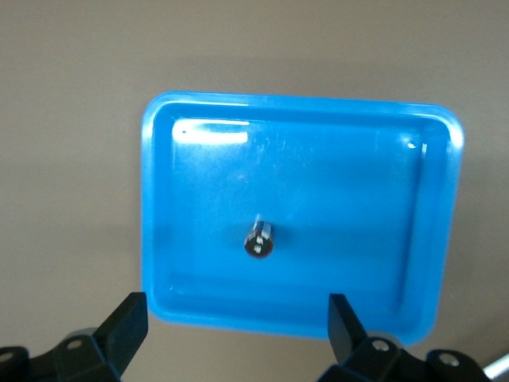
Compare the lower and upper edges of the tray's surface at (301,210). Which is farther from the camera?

the lower edge

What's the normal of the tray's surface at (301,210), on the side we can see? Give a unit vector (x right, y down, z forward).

[-0.08, 0.14, -0.99]

